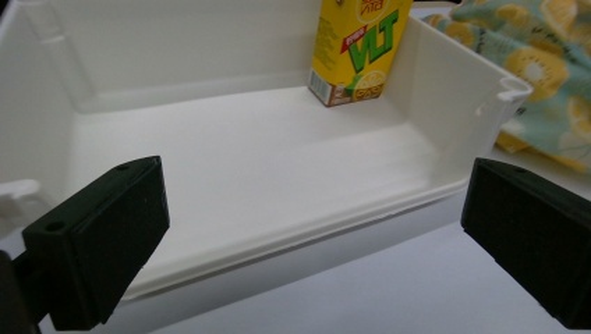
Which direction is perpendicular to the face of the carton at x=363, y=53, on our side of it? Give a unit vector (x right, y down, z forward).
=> [0.41, 0.63, -0.66]
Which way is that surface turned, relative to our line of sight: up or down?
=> down
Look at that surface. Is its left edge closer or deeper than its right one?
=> closer
